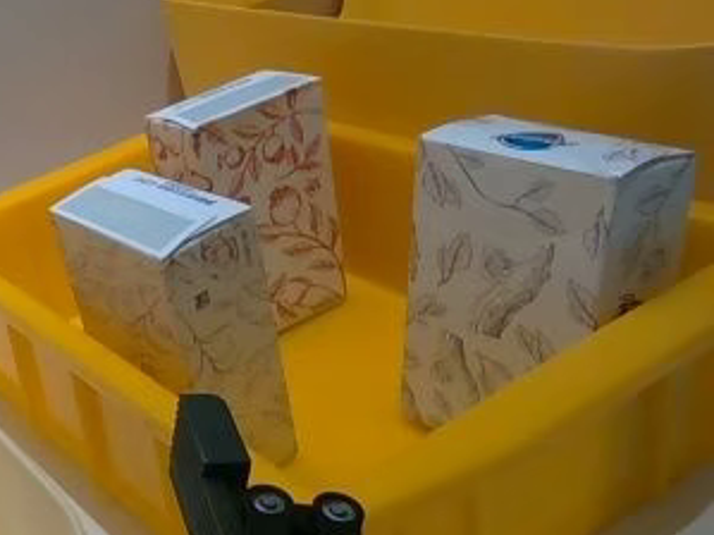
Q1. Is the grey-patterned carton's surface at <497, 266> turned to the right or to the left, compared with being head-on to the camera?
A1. Left.

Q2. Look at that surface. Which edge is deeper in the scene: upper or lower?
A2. Lower.

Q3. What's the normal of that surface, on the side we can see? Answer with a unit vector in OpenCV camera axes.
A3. [-0.69, 0.32, -0.65]

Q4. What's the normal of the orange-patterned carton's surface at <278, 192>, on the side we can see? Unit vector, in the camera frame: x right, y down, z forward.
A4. [0.69, 0.26, -0.67]

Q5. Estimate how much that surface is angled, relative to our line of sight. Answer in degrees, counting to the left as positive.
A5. -41

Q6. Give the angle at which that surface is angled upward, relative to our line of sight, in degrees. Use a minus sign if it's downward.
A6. -15

